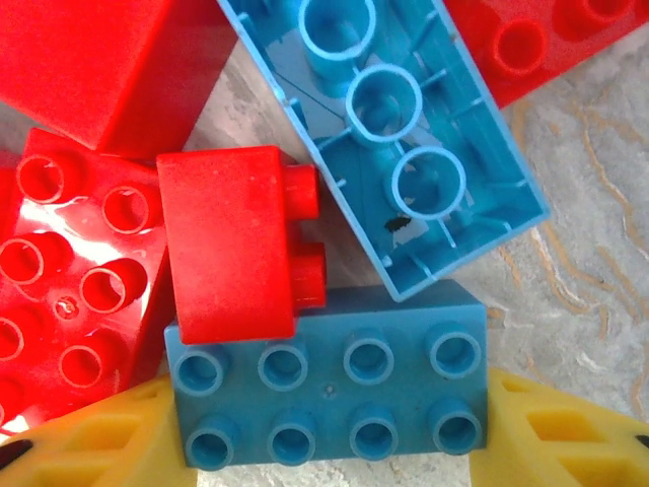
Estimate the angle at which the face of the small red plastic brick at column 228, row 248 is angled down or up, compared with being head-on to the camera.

Down by 10 degrees

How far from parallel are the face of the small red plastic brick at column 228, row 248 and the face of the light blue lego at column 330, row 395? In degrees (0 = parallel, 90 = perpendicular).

1 degree

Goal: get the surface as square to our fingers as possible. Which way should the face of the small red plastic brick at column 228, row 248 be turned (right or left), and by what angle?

0 degrees

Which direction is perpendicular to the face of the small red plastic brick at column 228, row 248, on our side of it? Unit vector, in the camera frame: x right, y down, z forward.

(-0.01, 0.16, -0.99)

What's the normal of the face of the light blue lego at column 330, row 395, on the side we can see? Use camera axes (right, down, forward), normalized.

(-0.01, 0.13, -0.99)

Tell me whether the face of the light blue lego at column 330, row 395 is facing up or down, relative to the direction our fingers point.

Up

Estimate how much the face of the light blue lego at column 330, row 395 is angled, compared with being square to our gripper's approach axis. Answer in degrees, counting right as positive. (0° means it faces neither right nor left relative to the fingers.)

0

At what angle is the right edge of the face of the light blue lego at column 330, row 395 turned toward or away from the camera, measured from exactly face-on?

0 degrees

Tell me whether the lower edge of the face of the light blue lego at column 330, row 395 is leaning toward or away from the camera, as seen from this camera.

Away from the camera

